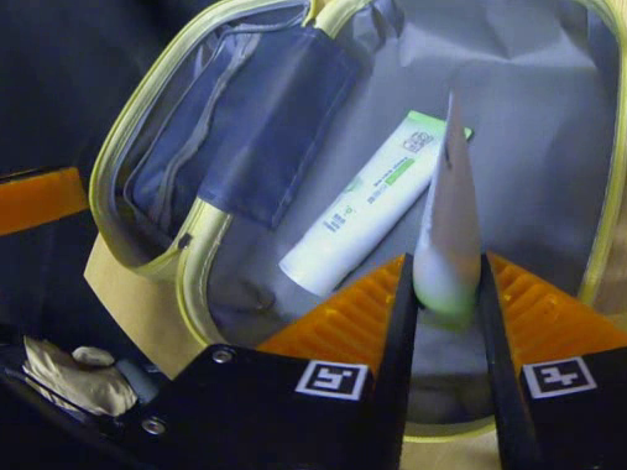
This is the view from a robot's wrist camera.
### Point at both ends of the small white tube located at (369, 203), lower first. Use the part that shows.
(303, 288) and (435, 117)

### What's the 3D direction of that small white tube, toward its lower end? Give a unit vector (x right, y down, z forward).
x=-0.56, y=0.81, z=0.15

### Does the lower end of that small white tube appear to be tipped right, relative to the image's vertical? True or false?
false

